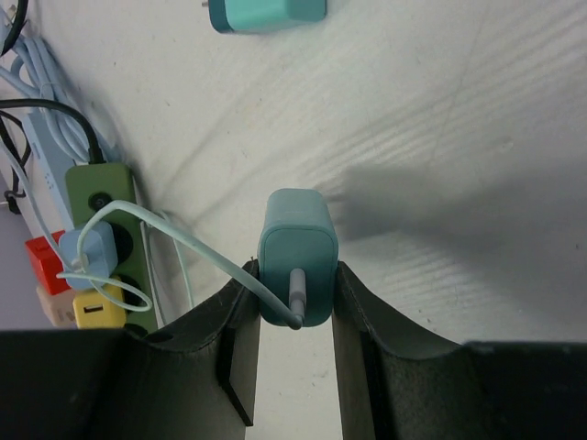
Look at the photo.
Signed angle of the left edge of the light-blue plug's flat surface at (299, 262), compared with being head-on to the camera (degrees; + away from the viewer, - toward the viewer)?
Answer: -2
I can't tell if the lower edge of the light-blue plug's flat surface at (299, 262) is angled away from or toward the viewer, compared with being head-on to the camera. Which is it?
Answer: away
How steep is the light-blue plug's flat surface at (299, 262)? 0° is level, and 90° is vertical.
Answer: 44 degrees
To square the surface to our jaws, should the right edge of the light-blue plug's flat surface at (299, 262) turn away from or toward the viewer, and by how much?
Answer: turn it toward the viewer by 3 degrees
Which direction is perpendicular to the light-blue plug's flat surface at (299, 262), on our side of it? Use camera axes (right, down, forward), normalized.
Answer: x=0.02, y=0.30, z=-0.95
